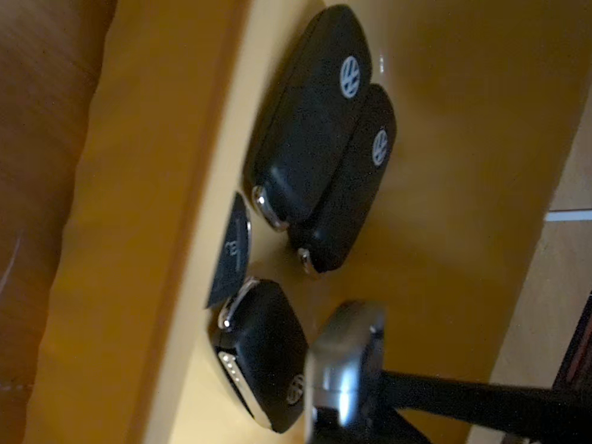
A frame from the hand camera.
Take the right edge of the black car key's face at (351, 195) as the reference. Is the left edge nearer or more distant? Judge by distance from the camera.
nearer
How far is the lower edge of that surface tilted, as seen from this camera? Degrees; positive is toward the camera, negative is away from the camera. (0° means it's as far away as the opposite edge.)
-6
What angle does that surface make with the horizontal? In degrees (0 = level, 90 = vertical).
2 deg
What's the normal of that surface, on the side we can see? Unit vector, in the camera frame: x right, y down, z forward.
(0.86, 0.06, -0.50)
